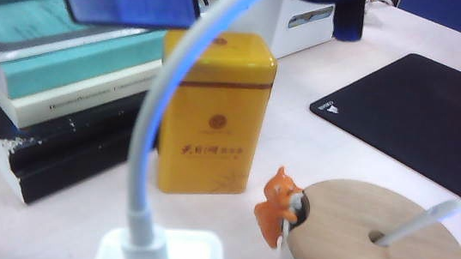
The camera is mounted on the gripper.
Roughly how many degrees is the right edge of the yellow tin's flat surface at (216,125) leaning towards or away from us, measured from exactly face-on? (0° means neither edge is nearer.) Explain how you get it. Normal (right, down, forward): [0.17, 0.60, -0.78]
Result: 10° away from us
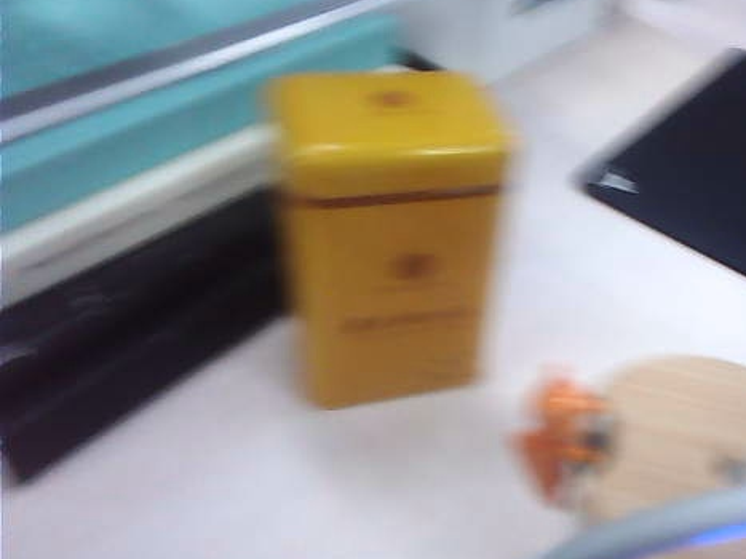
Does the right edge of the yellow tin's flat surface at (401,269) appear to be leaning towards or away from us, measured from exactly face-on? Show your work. Normal (right, down, forward): [0.17, 0.67, -0.72]
Result: Away from us
